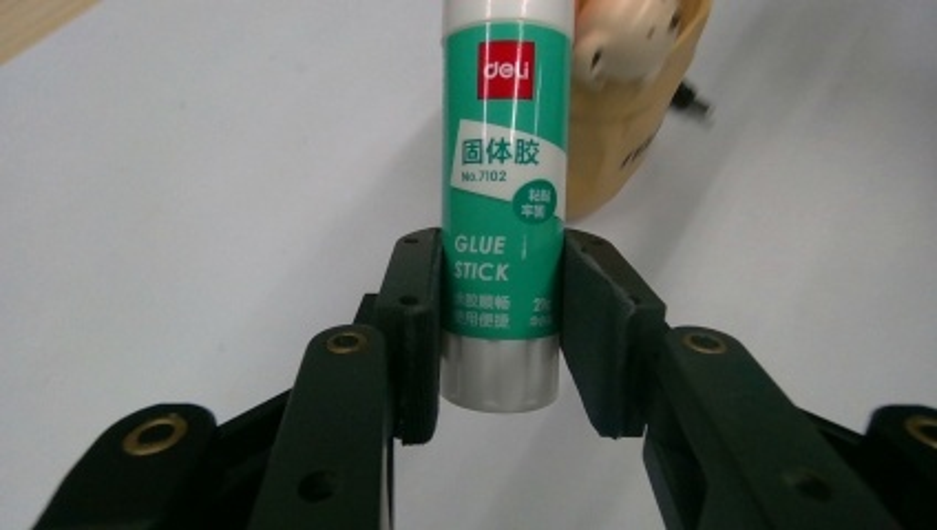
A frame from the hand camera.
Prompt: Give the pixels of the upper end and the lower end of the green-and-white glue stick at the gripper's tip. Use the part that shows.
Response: (515,0) and (493,411)

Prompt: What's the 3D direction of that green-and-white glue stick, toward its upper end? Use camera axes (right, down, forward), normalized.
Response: x=0.04, y=-0.99, z=-0.14

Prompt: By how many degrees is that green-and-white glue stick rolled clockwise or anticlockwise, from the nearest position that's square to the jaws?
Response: clockwise by 3 degrees

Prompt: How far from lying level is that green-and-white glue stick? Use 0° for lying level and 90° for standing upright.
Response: 33 degrees

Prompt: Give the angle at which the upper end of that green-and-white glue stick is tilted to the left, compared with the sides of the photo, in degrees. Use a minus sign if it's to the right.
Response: -3

